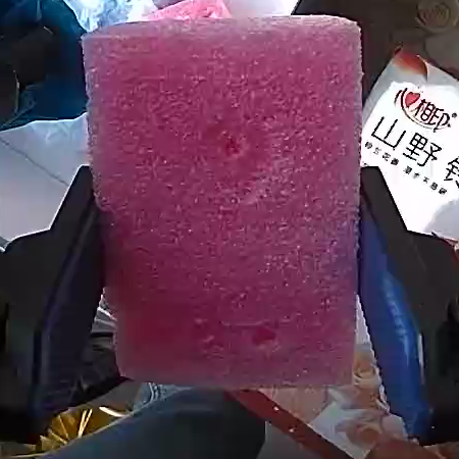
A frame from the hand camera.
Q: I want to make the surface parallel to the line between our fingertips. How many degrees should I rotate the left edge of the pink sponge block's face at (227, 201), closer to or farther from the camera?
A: Turn it 4° closer to the camera.
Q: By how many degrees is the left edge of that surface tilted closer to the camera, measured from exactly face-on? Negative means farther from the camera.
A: -4
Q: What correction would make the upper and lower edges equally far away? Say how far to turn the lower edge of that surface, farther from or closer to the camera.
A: Turn it 15° closer to the camera.
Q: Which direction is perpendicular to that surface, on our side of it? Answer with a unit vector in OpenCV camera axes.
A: x=-0.07, y=0.31, z=-0.95
